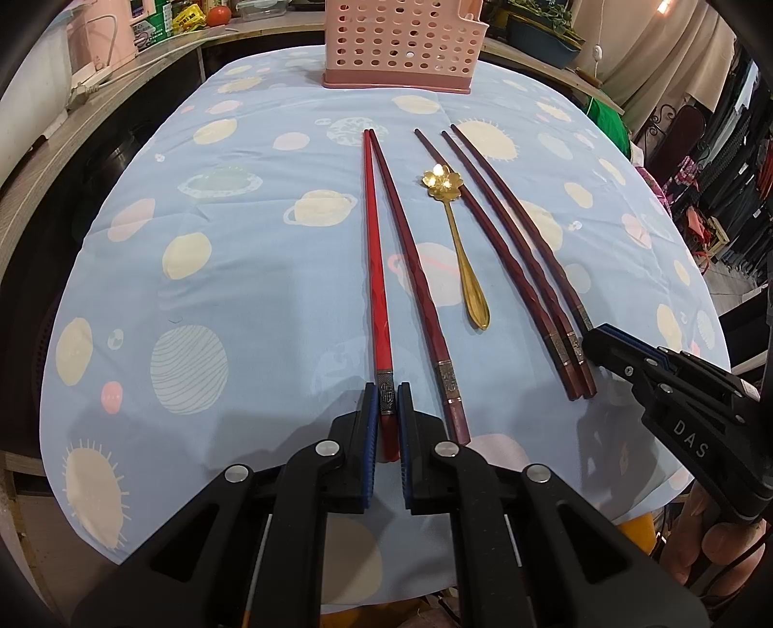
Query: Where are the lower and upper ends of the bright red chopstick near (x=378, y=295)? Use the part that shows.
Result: (x=391, y=461) and (x=366, y=130)
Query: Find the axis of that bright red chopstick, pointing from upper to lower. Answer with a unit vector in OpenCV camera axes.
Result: (0.08, 0.90, -0.42)
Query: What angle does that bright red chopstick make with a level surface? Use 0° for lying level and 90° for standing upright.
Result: 0 deg
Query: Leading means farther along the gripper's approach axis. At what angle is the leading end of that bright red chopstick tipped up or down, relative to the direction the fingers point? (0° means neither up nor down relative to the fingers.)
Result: Up by 50 deg
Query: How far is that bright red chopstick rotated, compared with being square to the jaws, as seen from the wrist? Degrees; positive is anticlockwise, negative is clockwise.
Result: 6
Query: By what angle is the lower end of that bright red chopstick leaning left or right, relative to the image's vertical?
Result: Right by 4 deg
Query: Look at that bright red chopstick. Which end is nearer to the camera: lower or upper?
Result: Lower
